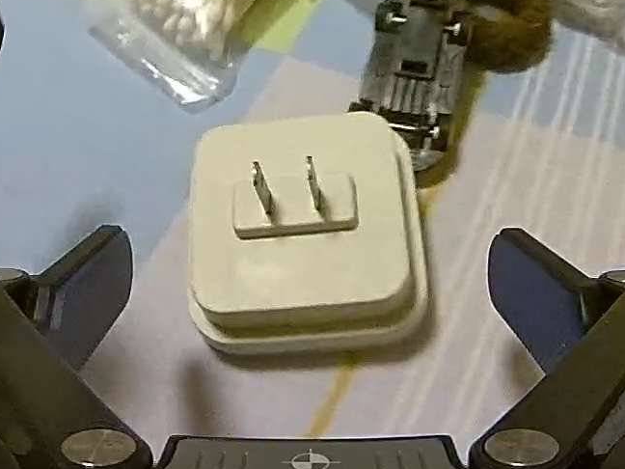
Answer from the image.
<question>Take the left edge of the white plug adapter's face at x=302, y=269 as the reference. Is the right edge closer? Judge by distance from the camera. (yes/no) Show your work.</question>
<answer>Normal (right, down, forward): x=-0.13, y=-0.39, z=-0.91
Result: Yes</answer>
